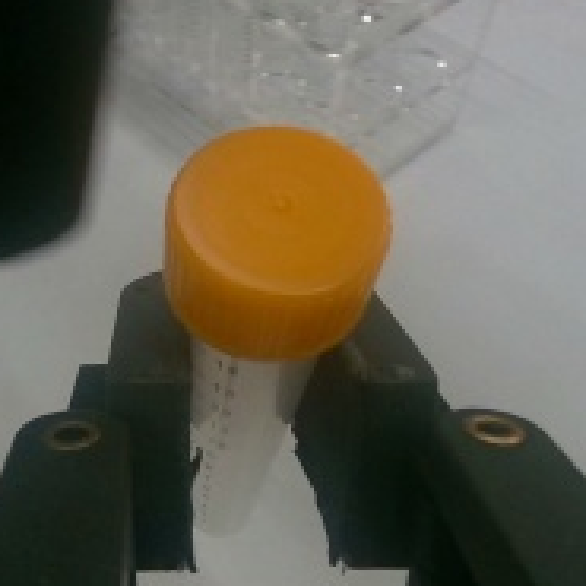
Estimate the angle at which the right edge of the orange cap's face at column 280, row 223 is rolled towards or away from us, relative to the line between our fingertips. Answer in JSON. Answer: {"direction": "away", "degrees": 1}
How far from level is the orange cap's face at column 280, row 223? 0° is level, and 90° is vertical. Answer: 9°
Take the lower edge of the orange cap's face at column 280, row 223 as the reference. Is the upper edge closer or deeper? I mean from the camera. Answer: deeper
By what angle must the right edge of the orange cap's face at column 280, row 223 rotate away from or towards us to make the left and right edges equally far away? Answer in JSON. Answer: {"turn": "towards", "degrees": 10}
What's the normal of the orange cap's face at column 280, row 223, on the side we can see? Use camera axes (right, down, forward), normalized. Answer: (0.16, -0.48, -0.86)
